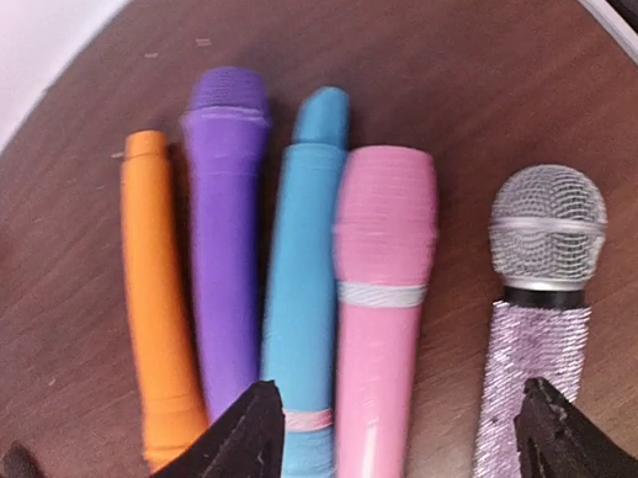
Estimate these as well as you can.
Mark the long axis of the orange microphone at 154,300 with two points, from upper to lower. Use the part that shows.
149,131 and 185,467
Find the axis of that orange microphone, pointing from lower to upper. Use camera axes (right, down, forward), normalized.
(-0.18, -0.95, 0.25)
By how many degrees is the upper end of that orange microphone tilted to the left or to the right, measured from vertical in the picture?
6° left
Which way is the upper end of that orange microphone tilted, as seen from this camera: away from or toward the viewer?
away
